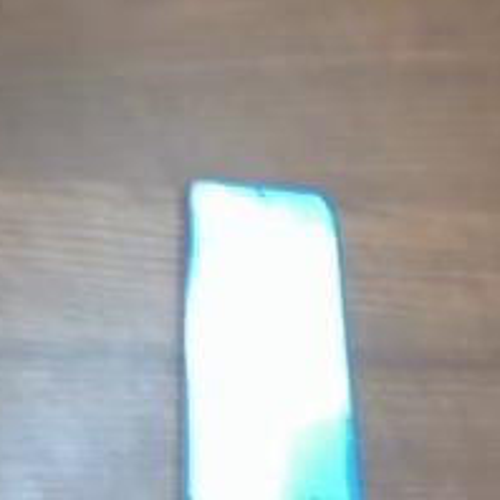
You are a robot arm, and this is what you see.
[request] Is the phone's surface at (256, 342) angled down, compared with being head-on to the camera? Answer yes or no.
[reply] no
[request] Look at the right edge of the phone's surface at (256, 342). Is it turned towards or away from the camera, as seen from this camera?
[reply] away
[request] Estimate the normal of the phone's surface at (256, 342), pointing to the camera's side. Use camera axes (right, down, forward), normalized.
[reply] x=0.33, y=-0.27, z=-0.91
